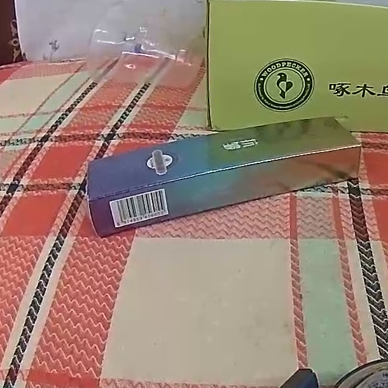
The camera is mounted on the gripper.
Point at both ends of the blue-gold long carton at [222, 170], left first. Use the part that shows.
[87, 199] and [360, 149]
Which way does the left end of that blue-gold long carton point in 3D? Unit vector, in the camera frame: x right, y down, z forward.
[-0.98, 0.18, -0.11]
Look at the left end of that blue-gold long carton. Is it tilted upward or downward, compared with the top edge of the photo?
Down.
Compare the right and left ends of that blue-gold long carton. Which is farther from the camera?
Right.
